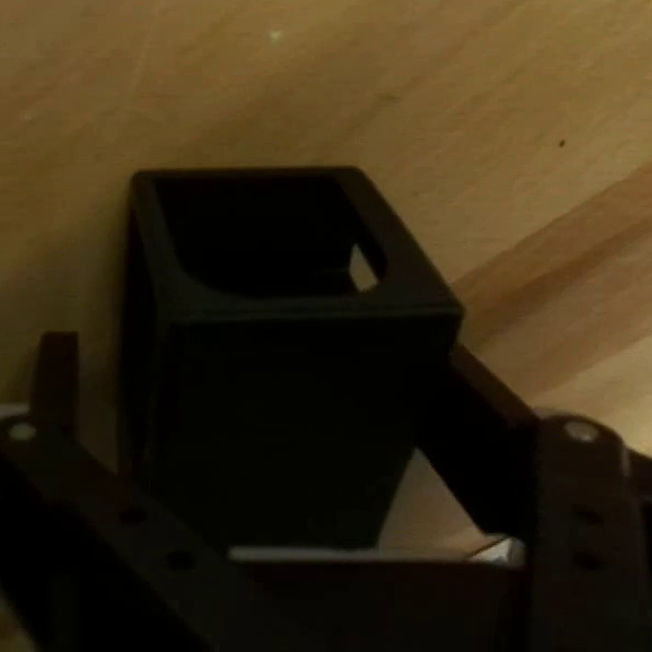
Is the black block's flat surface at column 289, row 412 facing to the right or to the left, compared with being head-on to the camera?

right

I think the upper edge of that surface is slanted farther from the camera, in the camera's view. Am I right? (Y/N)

N

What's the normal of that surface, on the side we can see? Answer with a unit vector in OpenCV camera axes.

(0.28, 0.63, -0.73)

